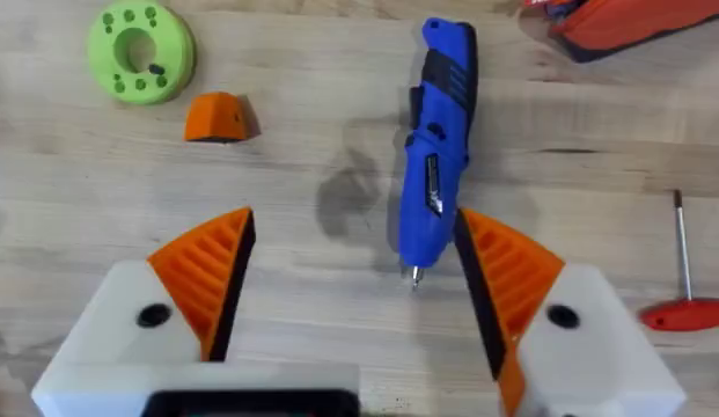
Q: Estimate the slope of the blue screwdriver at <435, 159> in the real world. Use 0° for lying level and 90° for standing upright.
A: 3°
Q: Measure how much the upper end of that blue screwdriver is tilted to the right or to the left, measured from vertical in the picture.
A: Right by 9°
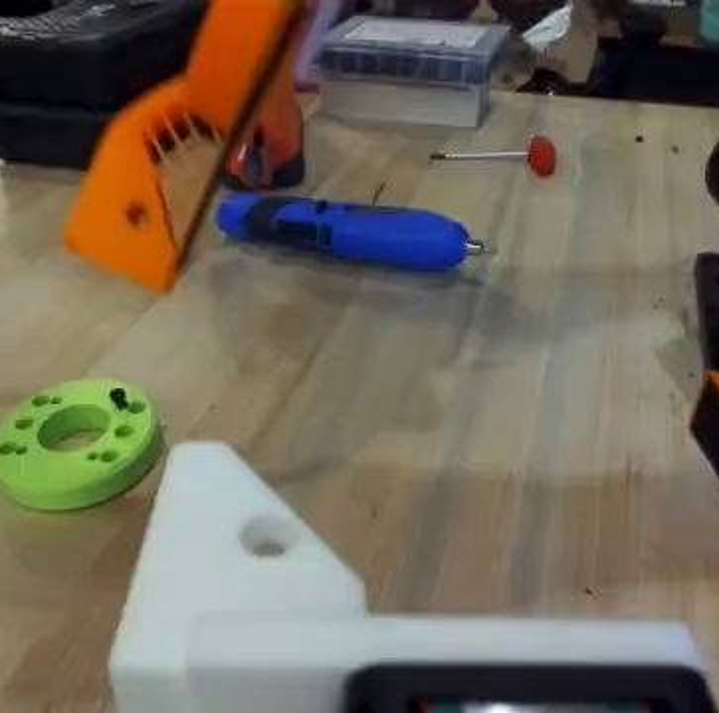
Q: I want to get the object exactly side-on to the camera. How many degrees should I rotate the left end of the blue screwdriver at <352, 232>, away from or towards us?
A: Turn it towards us by 21°
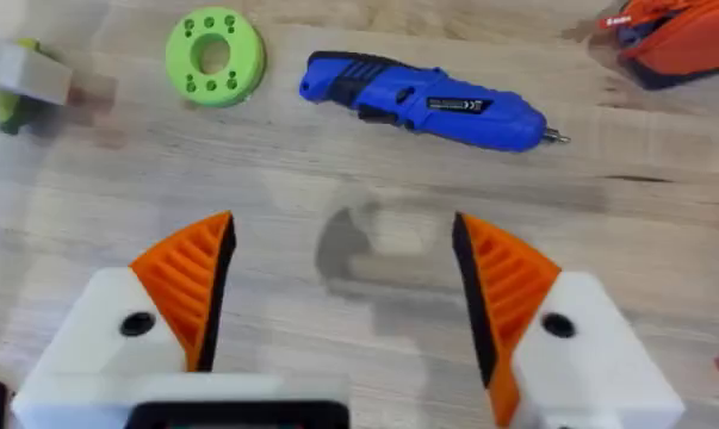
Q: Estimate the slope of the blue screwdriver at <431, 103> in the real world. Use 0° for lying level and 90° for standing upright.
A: 2°
